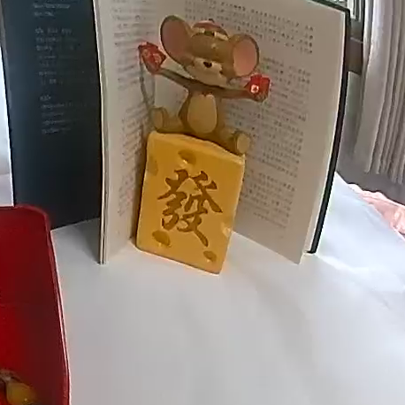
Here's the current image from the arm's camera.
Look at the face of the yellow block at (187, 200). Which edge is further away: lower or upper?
lower

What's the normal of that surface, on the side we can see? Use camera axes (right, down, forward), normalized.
[-0.08, 0.30, -0.95]

